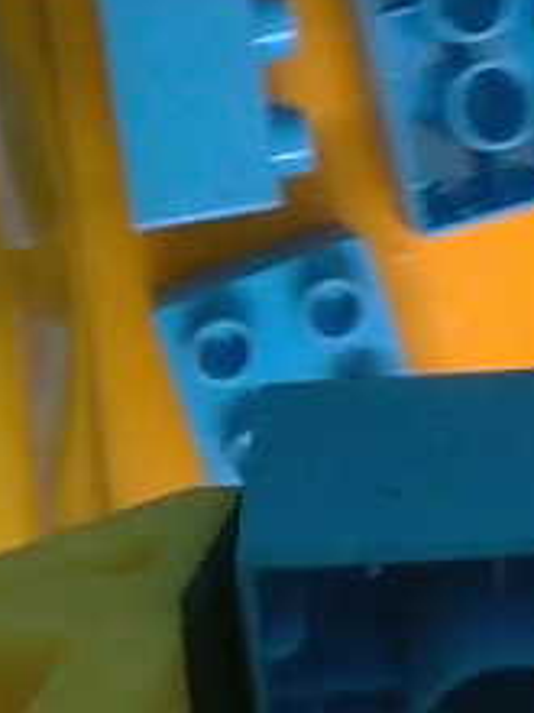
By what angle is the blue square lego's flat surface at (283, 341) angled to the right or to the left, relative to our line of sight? 7° right
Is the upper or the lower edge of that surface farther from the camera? Lower
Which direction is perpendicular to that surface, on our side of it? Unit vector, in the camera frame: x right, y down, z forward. (0.10, 0.23, -0.97)
